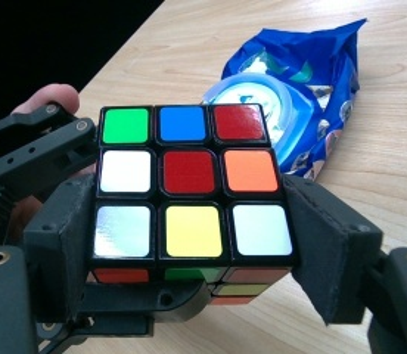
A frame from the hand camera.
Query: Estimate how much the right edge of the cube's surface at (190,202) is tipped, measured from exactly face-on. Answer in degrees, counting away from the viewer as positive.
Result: 4
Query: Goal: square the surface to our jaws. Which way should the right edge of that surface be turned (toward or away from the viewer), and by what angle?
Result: turn it 1 degree away from the viewer
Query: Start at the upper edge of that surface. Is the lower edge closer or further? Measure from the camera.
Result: closer
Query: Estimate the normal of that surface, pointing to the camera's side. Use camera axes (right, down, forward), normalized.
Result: x=0.10, y=-0.52, z=-0.85
